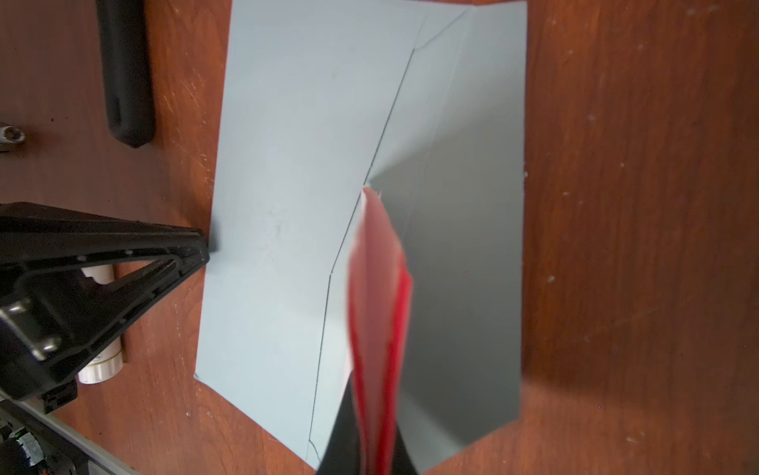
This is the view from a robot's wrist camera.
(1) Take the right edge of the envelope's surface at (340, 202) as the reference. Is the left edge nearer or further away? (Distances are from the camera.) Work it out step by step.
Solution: Normal (right, down, forward): (-0.33, 0.18, -0.93)
Result: further away
